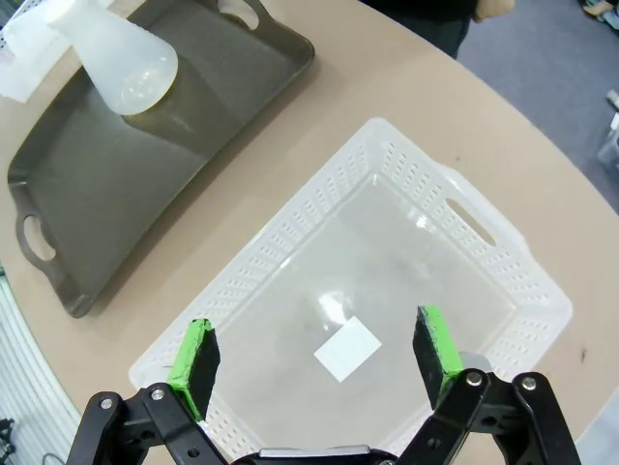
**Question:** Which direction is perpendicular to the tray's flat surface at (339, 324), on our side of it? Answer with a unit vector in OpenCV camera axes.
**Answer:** [-0.15, -0.15, -0.98]

